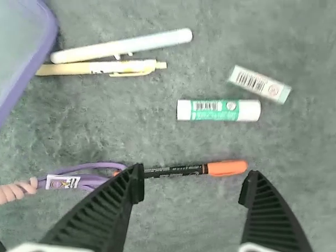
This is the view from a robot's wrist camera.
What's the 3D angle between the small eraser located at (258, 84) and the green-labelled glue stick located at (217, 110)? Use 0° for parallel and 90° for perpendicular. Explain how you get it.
Ends: right (288, 96); left (231, 73)
Axis, left to right (right, down, forward): (0.93, 0.37, 0.02)
Other ends: right (261, 110); left (176, 110)
Other axis, left to right: (1.00, 0.00, 0.03)
Result: 22°
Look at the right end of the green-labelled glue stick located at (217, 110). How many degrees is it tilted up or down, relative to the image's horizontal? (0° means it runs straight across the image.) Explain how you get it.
Ends: right (261, 110); left (176, 110)
Result: 0°
